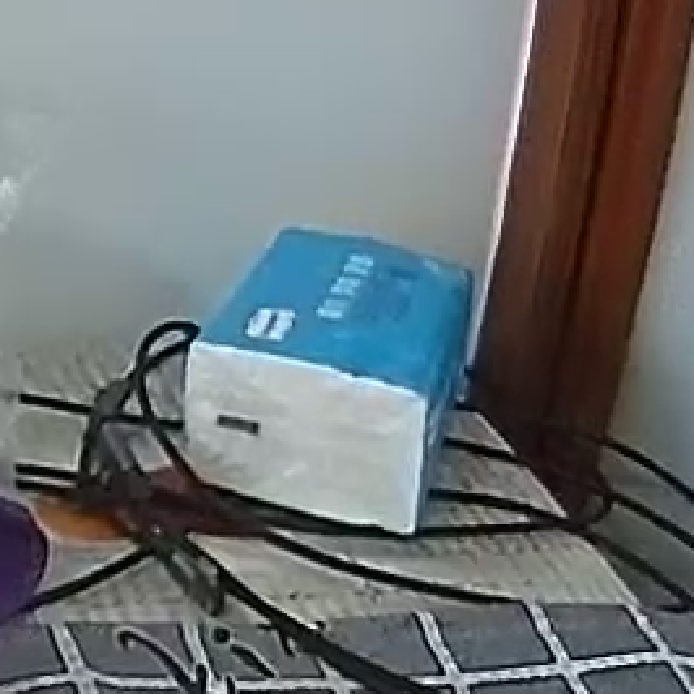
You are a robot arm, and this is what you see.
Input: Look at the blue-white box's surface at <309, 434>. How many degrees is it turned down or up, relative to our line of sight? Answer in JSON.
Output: {"direction": "down", "degrees": 21}
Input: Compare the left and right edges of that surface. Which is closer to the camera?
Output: Right.
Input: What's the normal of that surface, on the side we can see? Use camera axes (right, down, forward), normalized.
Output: (-0.18, 0.31, -0.93)
